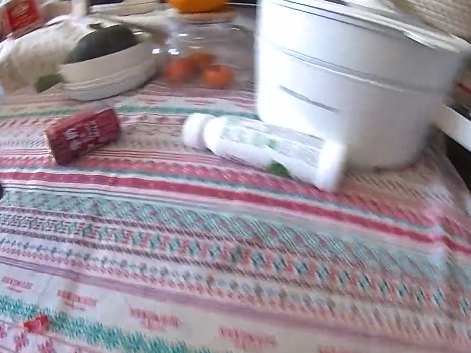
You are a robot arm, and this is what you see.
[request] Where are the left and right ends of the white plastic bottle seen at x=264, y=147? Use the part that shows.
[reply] x=183, y=127 and x=344, y=174
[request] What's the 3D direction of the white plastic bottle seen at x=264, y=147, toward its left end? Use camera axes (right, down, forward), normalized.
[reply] [-0.90, -0.29, 0.34]
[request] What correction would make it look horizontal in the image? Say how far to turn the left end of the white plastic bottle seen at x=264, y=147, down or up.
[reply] turn it 16 deg down
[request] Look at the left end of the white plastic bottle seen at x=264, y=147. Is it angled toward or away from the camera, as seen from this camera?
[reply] away
